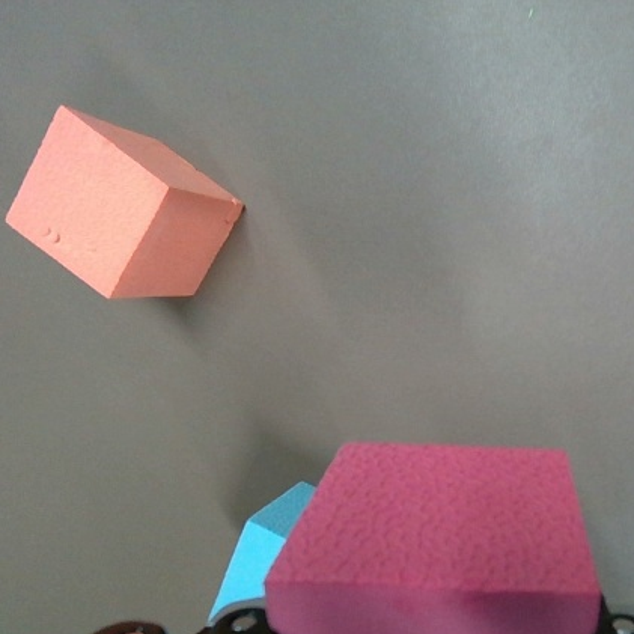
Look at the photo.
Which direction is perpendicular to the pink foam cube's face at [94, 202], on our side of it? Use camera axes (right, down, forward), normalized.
(-0.40, 0.09, -0.91)
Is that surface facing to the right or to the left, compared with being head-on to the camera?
to the left
